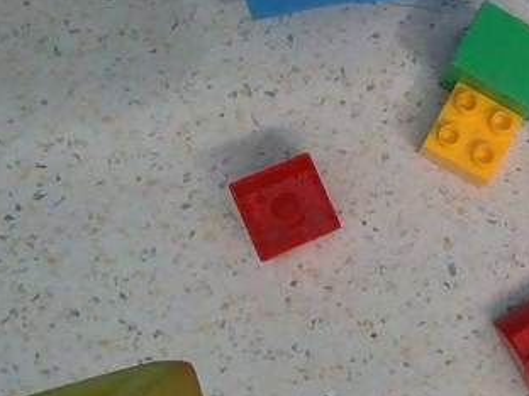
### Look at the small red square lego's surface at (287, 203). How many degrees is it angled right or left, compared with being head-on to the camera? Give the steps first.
Normal (right, down, forward): (-0.09, -0.07, -0.99)
Result: left by 3 degrees

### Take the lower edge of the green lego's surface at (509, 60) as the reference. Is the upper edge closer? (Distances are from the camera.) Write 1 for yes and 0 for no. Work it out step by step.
Normal (right, down, forward): (-0.10, -0.10, -0.99)
Result: 0

